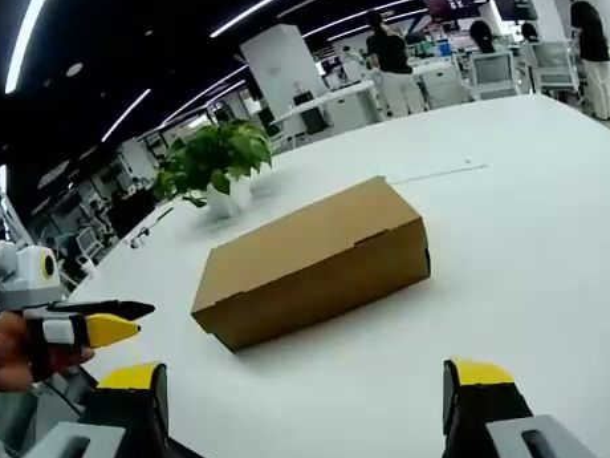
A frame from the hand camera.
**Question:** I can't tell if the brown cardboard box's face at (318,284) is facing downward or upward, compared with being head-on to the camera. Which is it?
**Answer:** Down

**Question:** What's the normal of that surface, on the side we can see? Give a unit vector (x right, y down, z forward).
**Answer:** [0.10, 0.47, -0.88]

